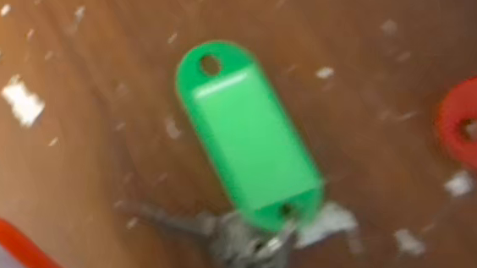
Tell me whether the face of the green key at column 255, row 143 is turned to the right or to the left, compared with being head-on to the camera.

to the right

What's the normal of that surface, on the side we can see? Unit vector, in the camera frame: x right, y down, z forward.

[0.15, -0.14, -0.98]

